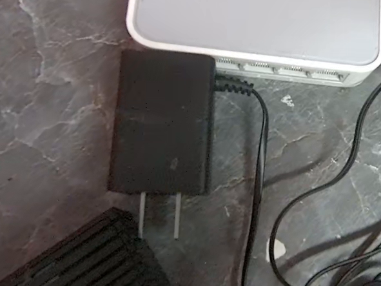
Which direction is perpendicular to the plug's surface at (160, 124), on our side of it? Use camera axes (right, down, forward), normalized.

(-0.10, -0.16, -0.98)

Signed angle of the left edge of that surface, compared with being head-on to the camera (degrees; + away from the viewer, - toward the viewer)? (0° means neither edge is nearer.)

10

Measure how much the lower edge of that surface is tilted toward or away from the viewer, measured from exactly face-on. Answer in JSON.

{"direction": "toward", "degrees": 12}

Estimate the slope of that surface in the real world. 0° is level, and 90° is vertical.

1°

